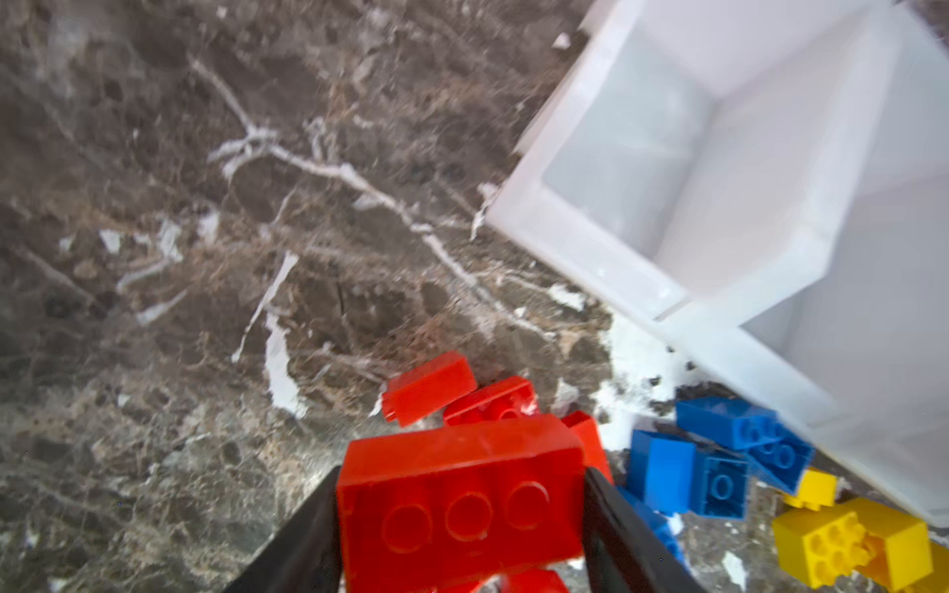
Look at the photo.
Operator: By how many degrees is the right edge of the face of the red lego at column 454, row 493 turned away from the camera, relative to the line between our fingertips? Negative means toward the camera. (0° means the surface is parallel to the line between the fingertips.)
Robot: 9
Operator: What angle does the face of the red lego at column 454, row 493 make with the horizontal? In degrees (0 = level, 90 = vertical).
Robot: 6°.
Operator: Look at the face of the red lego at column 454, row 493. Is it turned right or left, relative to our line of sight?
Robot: Right.
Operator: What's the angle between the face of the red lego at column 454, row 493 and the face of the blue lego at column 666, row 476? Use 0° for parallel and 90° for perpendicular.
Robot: 6°.
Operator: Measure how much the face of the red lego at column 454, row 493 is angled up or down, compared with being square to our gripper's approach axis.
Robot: Up by 24°.
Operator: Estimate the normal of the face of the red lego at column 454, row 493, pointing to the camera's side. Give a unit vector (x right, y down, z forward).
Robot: x=0.21, y=0.05, z=-0.98
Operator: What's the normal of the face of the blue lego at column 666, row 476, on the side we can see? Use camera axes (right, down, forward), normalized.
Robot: x=0.22, y=-0.04, z=-0.97
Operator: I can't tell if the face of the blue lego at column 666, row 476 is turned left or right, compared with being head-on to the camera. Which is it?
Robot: Right.
